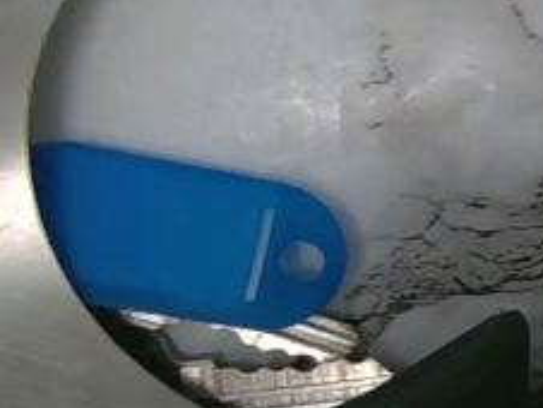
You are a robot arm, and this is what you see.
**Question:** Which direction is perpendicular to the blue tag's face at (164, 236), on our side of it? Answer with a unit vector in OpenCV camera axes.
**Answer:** x=-0.29, y=0.04, z=-0.95

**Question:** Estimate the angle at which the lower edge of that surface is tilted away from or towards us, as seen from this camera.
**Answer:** Away from us by 4 deg.

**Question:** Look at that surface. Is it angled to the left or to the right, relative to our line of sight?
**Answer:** To the left.

